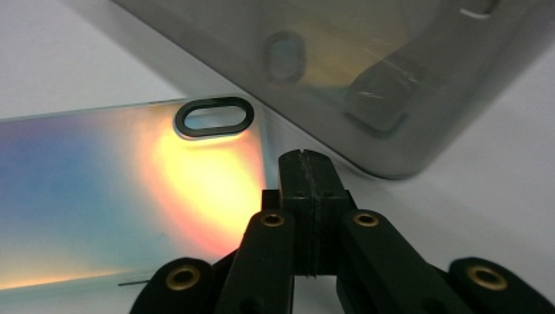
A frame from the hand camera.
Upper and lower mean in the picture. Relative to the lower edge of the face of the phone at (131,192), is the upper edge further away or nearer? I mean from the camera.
further away
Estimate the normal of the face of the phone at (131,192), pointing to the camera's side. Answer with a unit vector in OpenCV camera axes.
x=-0.03, y=-0.49, z=-0.87
